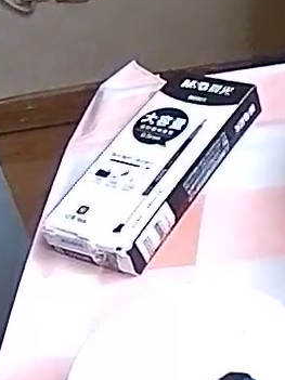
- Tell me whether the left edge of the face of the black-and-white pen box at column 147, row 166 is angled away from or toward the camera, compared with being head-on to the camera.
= Away
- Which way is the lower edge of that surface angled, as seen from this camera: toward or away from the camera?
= Toward
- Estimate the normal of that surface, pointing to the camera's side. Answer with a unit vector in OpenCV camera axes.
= x=-0.26, y=-0.74, z=-0.62
